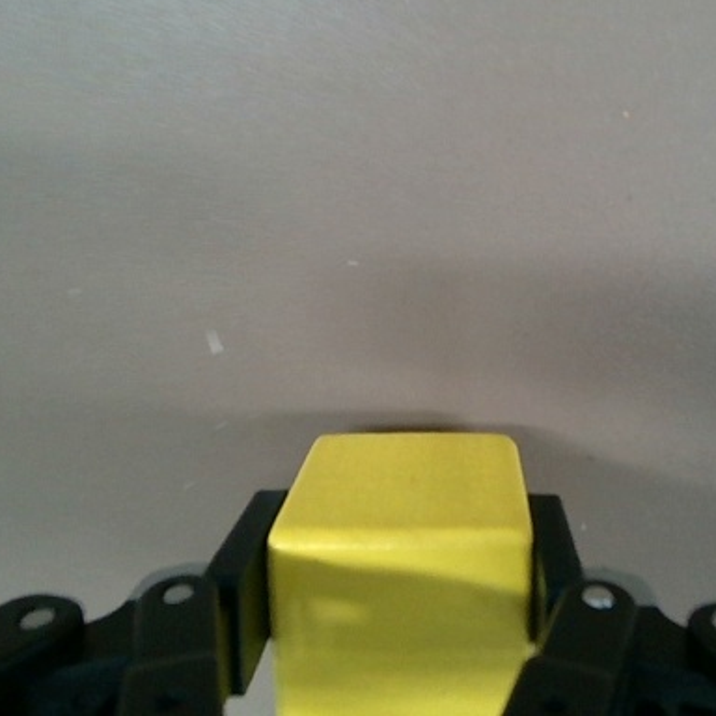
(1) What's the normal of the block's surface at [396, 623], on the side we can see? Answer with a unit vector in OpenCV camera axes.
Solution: (-0.10, 0.25, -0.96)
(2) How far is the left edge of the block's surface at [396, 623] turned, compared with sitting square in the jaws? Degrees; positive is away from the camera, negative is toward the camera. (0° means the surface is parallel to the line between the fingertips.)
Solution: -2
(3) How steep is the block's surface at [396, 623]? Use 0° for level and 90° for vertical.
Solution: 5°.
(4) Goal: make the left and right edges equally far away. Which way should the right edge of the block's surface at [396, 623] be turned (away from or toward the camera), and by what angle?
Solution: Turn it away from the camera by 3°.
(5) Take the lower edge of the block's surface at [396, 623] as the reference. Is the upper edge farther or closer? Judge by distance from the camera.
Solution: Closer.
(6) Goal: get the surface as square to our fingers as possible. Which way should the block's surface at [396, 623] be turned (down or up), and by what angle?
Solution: Turn it up by 1°.
